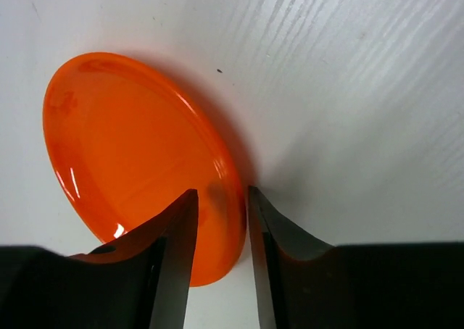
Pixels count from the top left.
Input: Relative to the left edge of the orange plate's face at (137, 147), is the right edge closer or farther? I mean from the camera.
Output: closer
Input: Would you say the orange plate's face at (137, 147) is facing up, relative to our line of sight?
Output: no
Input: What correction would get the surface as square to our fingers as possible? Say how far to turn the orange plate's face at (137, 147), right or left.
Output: turn it 27° right
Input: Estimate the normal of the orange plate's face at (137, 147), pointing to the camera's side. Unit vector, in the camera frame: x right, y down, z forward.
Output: x=-0.44, y=0.45, z=-0.78
